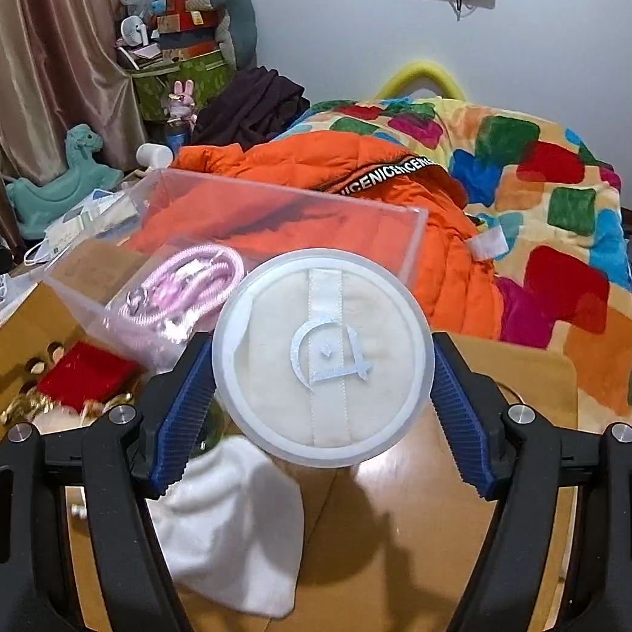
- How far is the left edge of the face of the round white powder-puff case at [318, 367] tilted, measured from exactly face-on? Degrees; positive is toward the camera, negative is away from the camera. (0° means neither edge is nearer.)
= 6
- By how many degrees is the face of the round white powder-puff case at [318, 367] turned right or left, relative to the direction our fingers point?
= right by 7 degrees
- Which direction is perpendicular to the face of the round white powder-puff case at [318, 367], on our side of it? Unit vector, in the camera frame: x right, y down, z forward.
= (0.10, -0.25, -0.96)
